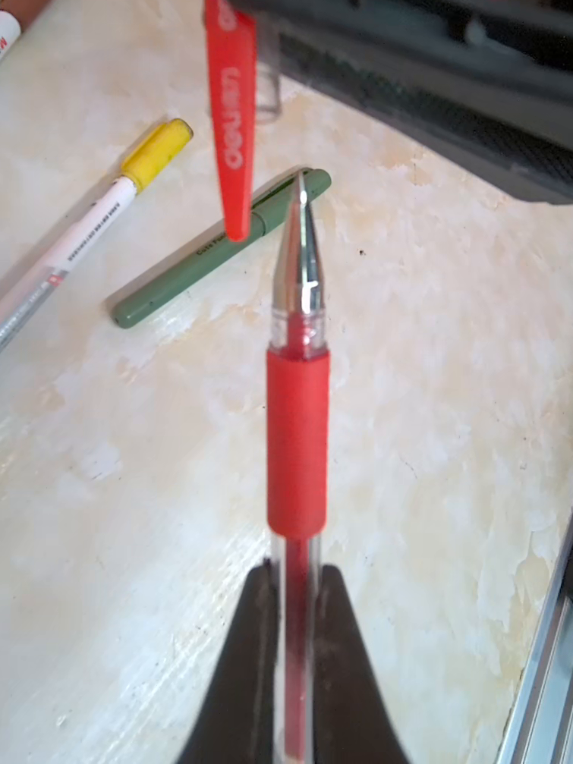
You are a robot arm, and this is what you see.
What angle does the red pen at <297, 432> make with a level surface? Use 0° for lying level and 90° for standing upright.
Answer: 23 degrees
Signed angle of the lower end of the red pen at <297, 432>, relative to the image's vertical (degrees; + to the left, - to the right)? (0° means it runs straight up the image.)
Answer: 0
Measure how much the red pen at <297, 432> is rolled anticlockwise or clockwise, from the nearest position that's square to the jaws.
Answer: 0 degrees
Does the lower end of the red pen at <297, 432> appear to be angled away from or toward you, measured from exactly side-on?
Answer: away
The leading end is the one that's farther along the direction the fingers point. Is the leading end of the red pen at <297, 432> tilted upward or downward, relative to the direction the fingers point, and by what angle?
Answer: up by 72 degrees
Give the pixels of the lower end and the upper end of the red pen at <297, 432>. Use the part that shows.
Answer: <294, 763> and <298, 173>
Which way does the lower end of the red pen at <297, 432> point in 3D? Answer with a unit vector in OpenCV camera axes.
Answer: [0.00, 0.96, 0.29]
